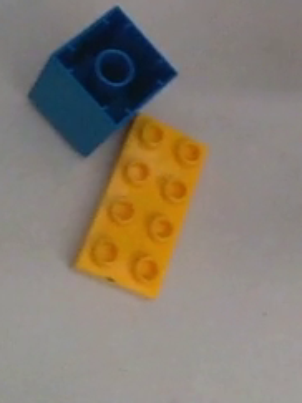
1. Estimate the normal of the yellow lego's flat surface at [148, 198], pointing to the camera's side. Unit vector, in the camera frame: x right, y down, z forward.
[0.34, -0.20, -0.92]
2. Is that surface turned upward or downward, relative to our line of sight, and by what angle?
up by 12 deg
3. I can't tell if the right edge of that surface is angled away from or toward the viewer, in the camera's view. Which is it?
away
